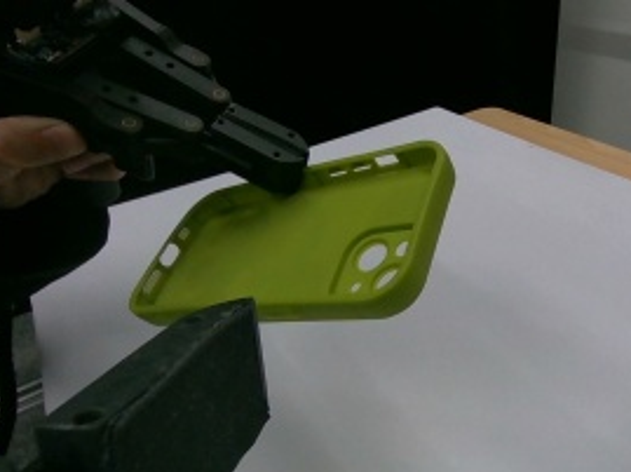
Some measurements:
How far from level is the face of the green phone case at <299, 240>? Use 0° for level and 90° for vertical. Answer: 25°
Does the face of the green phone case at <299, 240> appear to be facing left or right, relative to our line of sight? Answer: Left
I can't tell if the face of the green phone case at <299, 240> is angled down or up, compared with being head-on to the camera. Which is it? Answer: Up
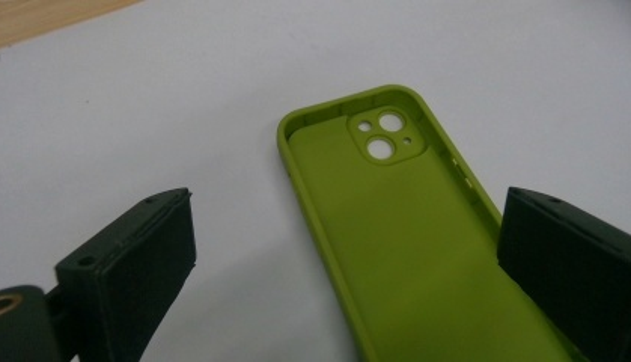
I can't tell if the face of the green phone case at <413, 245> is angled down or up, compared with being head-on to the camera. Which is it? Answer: Up
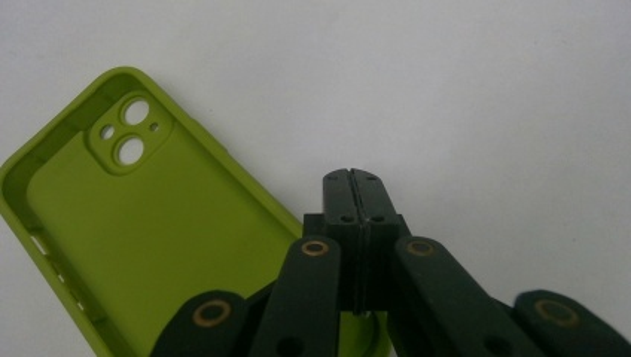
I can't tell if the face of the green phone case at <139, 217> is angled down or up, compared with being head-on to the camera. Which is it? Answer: Up
